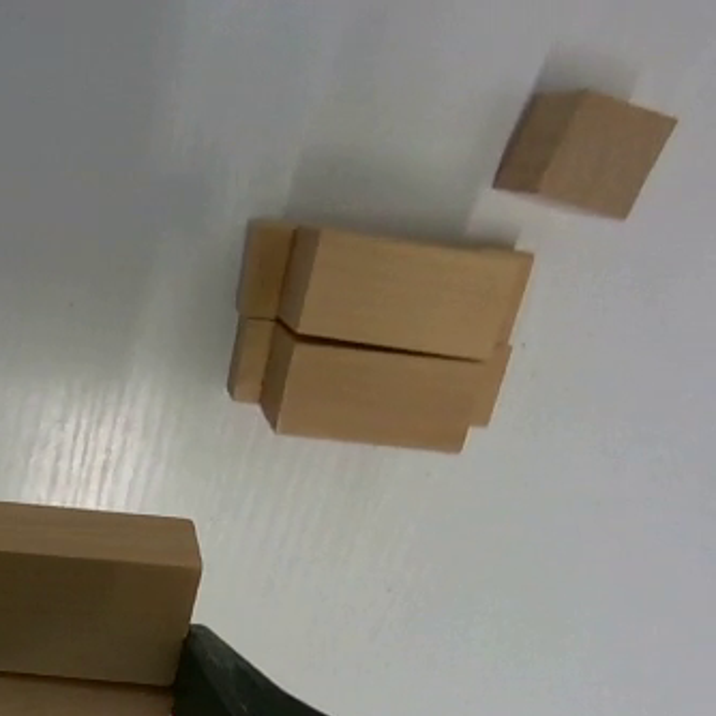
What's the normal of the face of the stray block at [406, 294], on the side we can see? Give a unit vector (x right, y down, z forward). x=0.28, y=0.24, z=-0.93
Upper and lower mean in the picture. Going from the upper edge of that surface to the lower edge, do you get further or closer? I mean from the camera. further
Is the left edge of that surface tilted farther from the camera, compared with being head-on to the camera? no
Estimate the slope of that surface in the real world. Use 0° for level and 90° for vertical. 0 deg
